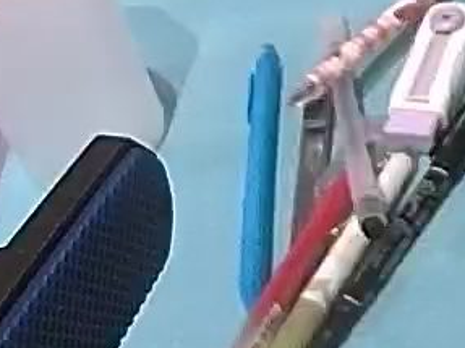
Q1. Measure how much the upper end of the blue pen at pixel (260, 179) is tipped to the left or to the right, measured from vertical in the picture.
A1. to the right by 3 degrees

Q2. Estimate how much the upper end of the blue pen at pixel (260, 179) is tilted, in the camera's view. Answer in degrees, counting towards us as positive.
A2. -41

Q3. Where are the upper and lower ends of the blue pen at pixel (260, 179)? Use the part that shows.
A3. (268, 44) and (255, 313)

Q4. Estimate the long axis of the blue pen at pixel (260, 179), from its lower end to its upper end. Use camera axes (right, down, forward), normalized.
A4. (0.07, -0.76, 0.65)

